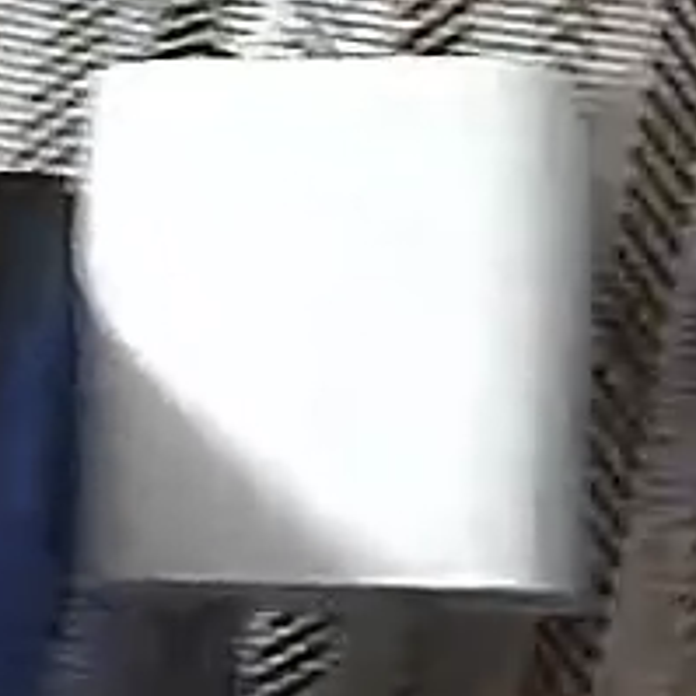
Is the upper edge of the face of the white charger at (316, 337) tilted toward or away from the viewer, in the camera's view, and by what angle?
9 degrees away

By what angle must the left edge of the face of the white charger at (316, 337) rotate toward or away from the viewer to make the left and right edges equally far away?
turn it 7 degrees toward the viewer

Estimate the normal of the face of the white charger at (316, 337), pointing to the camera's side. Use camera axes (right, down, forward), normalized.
[-0.11, -0.15, -0.98]

